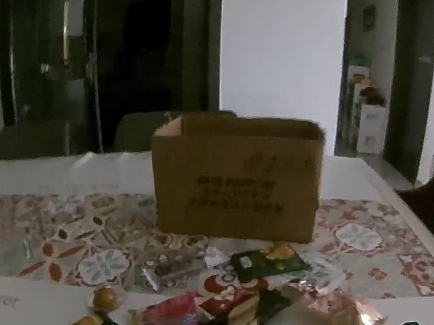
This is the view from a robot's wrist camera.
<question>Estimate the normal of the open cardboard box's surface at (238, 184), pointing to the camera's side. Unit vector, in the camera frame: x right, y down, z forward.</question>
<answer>x=-0.21, y=0.32, z=-0.92</answer>
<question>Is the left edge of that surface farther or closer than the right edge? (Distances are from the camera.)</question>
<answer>farther</answer>
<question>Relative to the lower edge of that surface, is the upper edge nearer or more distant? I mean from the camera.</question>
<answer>nearer</answer>
